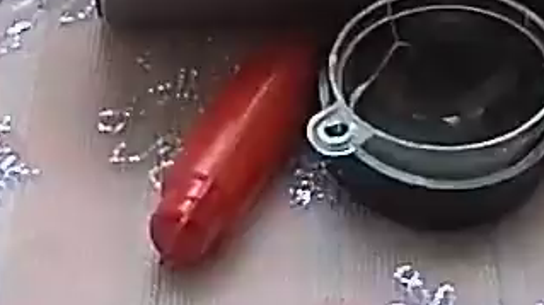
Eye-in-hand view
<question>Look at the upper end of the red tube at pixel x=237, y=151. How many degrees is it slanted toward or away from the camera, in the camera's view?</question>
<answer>away by 32 degrees</answer>
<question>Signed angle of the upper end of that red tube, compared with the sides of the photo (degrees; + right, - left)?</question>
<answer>32</answer>
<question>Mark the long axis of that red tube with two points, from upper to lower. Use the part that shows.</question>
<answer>x=308, y=37 and x=165, y=264</answer>
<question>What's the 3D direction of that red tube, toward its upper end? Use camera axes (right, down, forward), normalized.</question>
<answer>[0.43, -0.72, 0.54]</answer>
